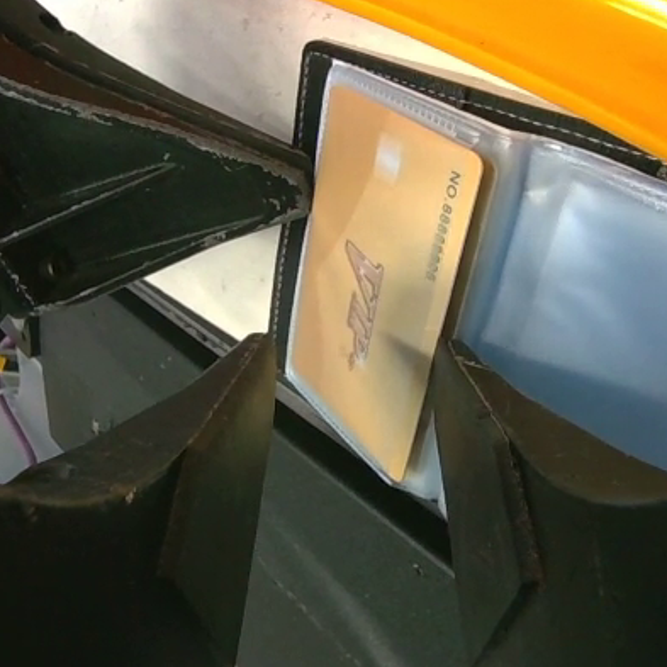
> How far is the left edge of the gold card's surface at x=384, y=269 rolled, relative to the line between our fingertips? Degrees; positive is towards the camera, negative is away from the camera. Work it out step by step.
Normal (right, down, forward): [-0.82, 0.20, -0.54]
Line between the fingertips: [1.00, 0.01, -0.04]
Result: -52
